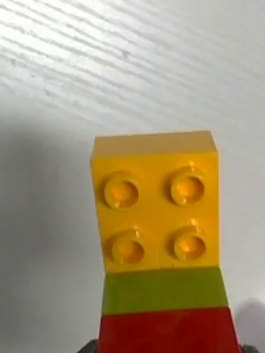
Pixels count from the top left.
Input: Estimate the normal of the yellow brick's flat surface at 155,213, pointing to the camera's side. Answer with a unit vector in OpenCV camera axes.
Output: (-0.03, 0.30, -0.95)
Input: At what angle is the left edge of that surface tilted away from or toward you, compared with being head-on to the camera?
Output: 0 deg.
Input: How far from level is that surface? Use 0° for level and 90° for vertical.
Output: 18 deg.
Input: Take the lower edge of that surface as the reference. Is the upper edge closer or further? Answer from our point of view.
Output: Closer.
